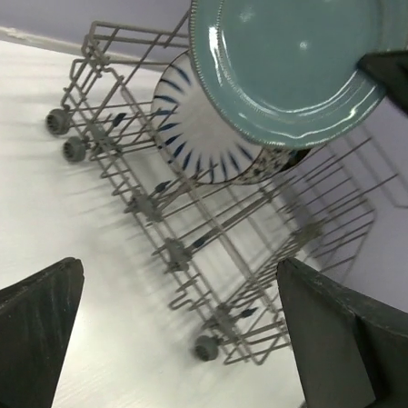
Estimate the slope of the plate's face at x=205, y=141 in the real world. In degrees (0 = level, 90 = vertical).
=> 81 degrees
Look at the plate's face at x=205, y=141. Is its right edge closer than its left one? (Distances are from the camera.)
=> yes
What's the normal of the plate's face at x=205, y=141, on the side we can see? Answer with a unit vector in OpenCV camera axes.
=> [-0.44, 0.19, -0.88]
